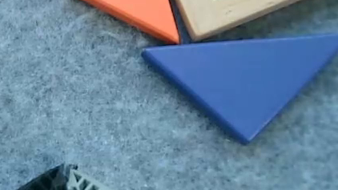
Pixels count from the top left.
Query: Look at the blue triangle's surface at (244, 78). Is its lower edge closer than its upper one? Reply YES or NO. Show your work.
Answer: Normal (right, down, forward): [0.05, -0.14, -0.99]
Result: YES
